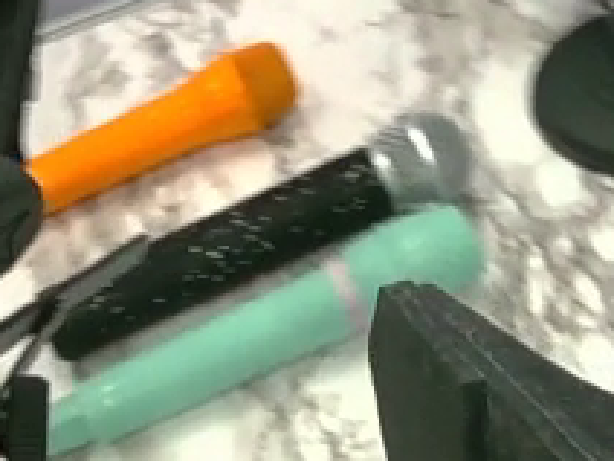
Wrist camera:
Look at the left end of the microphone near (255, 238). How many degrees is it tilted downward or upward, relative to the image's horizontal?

26° downward

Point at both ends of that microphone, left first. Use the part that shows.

(50, 339) and (463, 134)

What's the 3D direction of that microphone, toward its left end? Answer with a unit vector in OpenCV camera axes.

(-0.89, 0.45, -0.03)

